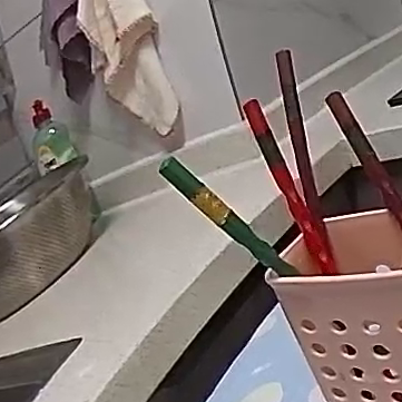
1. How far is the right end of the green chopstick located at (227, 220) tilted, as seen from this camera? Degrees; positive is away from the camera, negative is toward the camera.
17
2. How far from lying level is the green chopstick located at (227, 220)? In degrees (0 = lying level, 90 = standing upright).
66 degrees
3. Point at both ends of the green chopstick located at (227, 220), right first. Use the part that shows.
(294, 279) and (161, 161)
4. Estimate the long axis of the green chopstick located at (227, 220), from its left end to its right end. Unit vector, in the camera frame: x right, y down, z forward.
[0.74, 0.63, 0.24]
